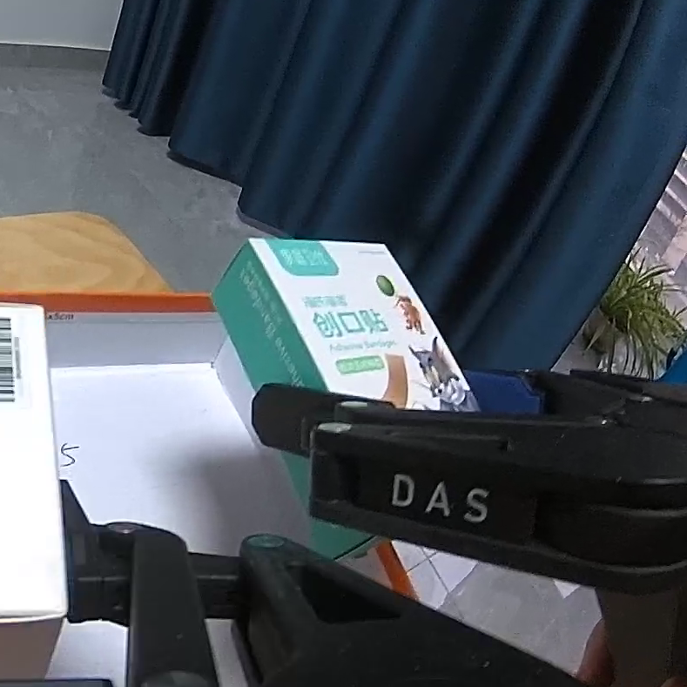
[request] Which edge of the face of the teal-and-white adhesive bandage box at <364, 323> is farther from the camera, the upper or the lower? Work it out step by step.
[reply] Normal (right, down, forward): x=0.54, y=-0.60, z=-0.60
Result: Upper.
